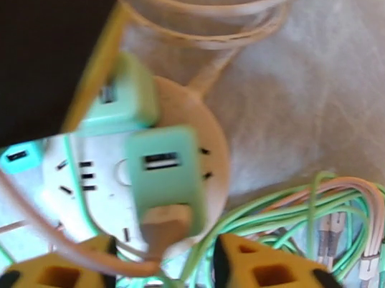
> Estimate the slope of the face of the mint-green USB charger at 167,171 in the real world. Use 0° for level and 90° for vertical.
12 degrees
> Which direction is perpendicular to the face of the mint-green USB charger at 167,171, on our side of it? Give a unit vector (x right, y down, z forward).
x=0.10, y=-0.09, z=-0.99
